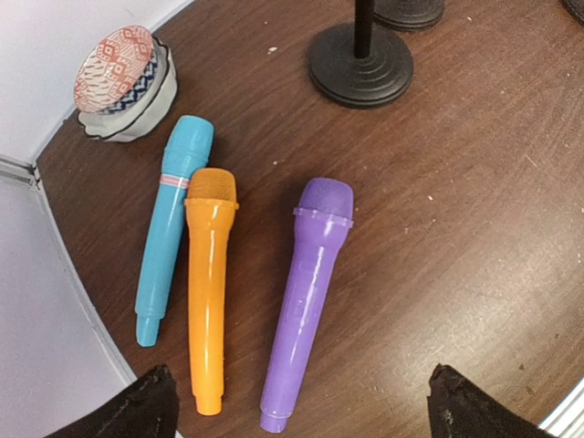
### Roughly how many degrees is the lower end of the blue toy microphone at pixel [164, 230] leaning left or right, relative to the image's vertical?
13° left.

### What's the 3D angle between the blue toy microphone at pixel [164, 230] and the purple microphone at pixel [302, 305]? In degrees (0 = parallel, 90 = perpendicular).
2°.

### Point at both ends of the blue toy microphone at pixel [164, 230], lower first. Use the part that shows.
[144, 346] and [197, 117]

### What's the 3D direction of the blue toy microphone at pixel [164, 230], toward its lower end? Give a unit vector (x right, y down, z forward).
x=-0.26, y=0.97, z=-0.01

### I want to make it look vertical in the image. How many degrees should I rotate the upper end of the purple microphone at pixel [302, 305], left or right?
Turn it 14° left.

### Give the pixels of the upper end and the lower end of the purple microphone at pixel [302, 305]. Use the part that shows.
[332, 179] and [269, 431]

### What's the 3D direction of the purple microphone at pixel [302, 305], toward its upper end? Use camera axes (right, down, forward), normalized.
x=0.23, y=-0.97, z=0.00

